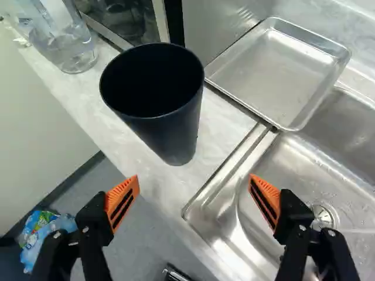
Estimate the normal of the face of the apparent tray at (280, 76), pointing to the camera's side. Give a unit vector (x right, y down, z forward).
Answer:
[-0.09, -0.43, -0.90]
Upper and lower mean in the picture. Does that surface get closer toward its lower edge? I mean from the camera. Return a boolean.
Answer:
true
